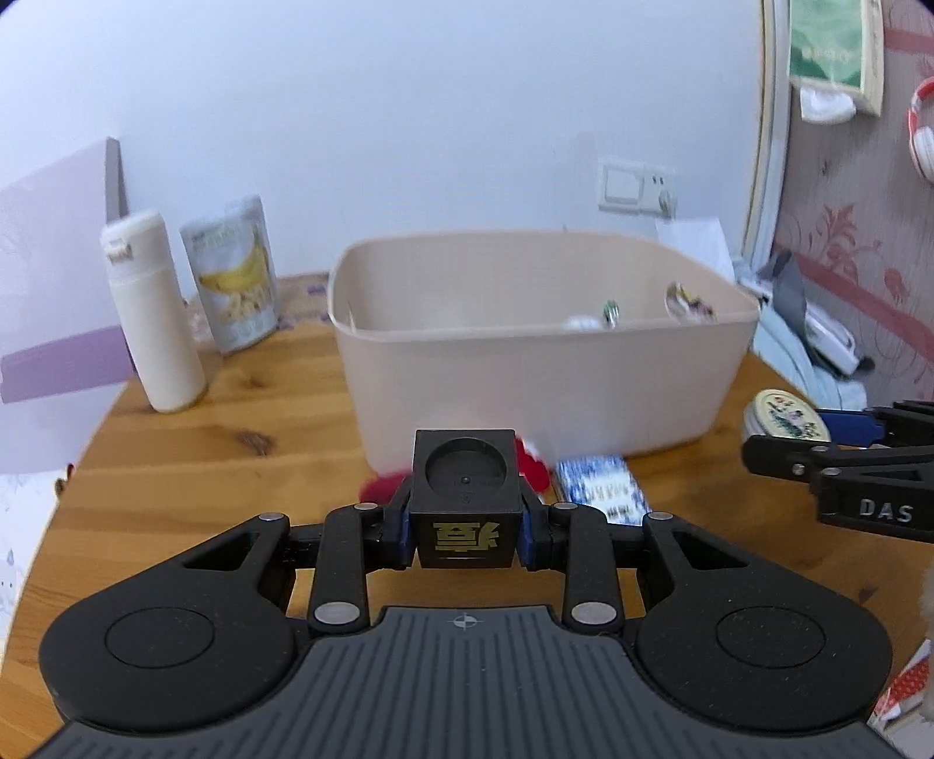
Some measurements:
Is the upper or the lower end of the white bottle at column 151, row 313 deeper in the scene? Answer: Lower
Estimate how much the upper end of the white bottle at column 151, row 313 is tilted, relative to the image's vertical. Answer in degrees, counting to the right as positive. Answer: -16
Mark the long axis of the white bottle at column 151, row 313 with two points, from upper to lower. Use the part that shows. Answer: column 128, row 215 and column 183, row 408
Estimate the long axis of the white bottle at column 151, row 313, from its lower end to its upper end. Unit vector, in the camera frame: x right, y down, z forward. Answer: (0.03, -0.83, -0.56)
